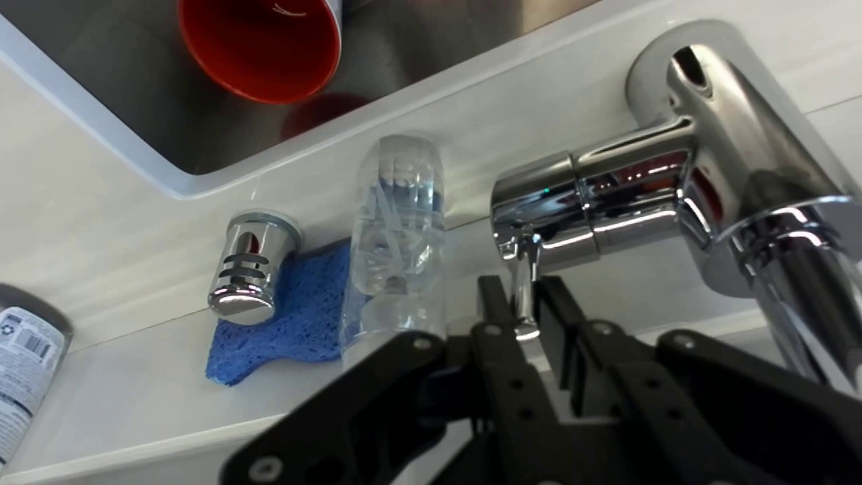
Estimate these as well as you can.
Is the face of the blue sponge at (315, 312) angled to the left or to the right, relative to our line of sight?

to the left

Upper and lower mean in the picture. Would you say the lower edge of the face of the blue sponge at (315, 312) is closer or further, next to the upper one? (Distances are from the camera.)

closer

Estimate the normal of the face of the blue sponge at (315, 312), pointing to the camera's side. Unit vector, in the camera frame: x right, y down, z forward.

x=-0.41, y=-0.58, z=-0.70

